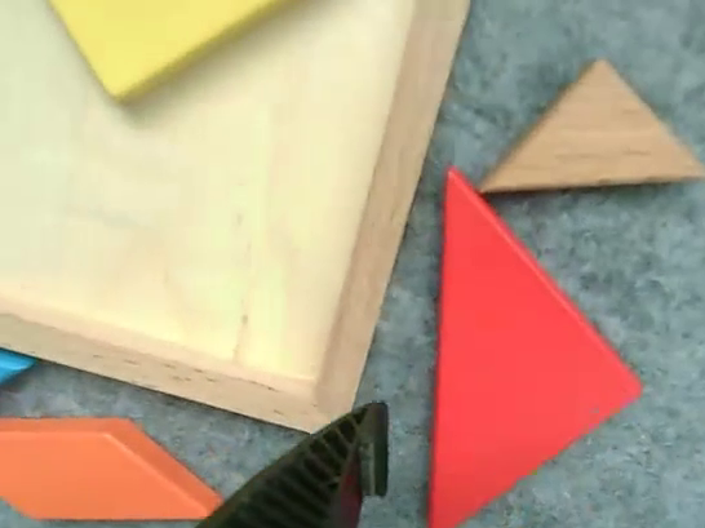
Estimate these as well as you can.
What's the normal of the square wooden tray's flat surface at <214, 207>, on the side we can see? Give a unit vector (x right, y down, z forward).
[-0.15, 0.24, -0.96]

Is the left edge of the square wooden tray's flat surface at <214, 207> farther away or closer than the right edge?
farther away

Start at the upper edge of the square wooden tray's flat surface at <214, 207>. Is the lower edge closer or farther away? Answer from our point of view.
farther away

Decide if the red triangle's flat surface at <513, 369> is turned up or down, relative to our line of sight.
down

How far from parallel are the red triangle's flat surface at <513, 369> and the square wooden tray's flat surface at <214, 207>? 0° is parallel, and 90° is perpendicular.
2 deg

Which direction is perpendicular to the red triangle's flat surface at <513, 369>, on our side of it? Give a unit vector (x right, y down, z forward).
[-0.18, 0.24, -0.95]

